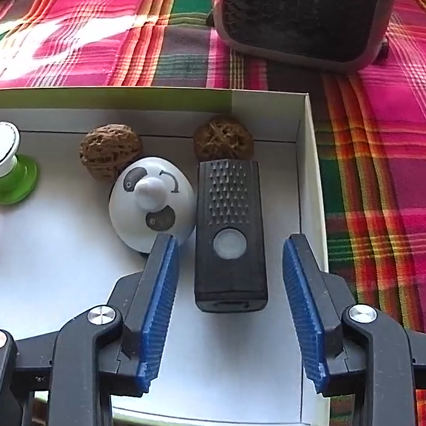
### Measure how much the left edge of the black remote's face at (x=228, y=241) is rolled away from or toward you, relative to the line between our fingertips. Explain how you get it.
Normal (right, down, forward): (-0.08, -0.49, -0.87)
Line between the fingertips: (1.00, 0.01, -0.04)
Result: 3° away

